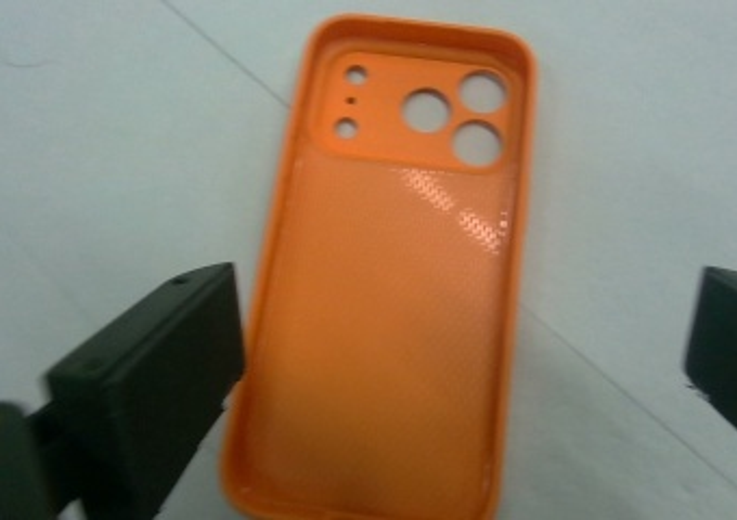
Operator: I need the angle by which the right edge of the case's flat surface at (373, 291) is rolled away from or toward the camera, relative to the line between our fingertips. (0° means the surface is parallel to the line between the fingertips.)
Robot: 0°.
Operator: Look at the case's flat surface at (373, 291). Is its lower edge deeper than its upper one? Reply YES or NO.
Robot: NO
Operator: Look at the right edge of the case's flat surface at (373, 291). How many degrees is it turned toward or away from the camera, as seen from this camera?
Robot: Toward by 5°.
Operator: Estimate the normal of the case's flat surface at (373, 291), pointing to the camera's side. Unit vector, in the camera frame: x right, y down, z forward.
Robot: x=-0.09, y=-0.23, z=-0.97
